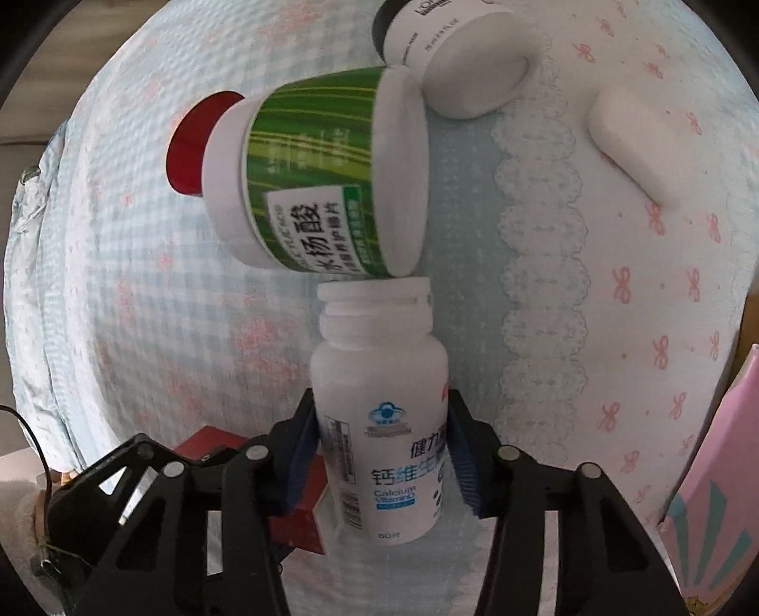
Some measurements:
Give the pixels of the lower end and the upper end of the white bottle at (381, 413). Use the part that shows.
(392, 544) and (371, 279)

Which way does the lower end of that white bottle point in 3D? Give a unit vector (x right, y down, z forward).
x=0.07, y=1.00, z=0.03

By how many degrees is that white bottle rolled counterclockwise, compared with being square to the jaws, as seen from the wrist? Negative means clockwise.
4

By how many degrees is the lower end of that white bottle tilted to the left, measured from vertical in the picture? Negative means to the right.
-5

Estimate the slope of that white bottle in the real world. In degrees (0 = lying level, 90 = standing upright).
4°

